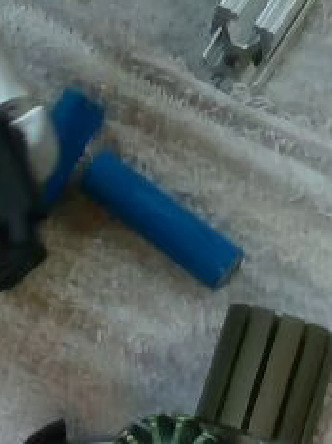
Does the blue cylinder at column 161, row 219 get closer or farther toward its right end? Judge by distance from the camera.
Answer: closer
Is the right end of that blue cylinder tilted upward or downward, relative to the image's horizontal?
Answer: down
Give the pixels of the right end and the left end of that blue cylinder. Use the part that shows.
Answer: column 233, row 273 and column 88, row 163
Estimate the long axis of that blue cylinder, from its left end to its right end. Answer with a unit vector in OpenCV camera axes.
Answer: (0.75, 0.58, -0.31)
